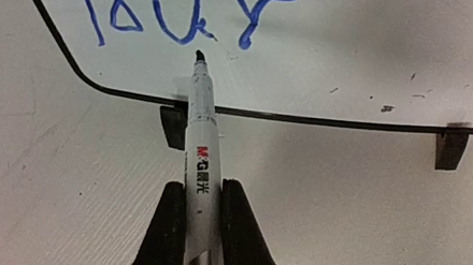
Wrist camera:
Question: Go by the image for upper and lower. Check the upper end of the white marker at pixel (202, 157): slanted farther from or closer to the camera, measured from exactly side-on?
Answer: Farther from the camera.

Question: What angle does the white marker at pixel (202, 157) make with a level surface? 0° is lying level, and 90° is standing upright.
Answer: 31°.

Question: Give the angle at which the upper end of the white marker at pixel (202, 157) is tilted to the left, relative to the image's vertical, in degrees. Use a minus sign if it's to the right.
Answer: 0

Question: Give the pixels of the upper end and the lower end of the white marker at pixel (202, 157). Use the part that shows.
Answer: (202, 50) and (203, 264)

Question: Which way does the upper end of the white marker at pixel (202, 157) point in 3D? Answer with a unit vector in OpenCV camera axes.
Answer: [-0.07, -0.76, 0.65]

